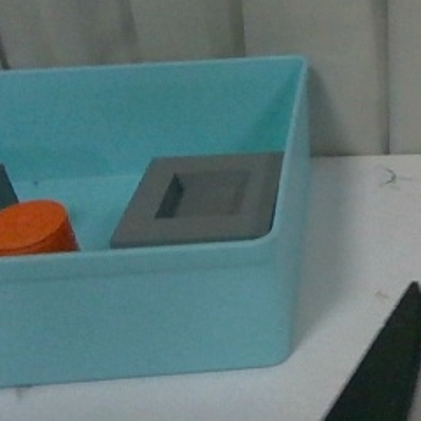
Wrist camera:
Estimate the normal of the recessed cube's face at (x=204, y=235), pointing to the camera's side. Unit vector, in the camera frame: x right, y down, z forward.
[-0.17, -0.81, -0.56]

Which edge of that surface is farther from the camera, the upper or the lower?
Upper.

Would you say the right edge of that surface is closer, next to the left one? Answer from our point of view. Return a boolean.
True

